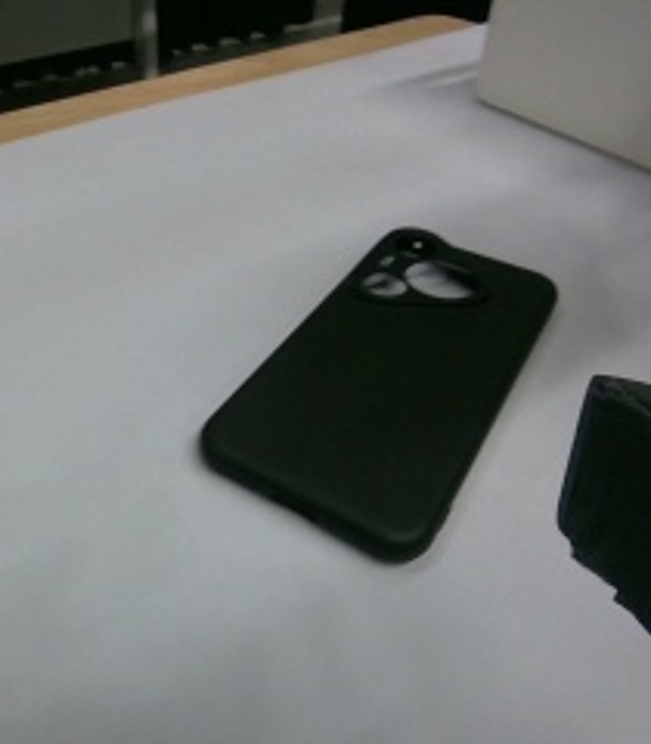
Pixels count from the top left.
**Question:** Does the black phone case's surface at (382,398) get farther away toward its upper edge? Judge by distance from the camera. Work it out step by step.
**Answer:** Normal (right, down, forward): x=0.15, y=-0.73, z=-0.66
Result: Yes

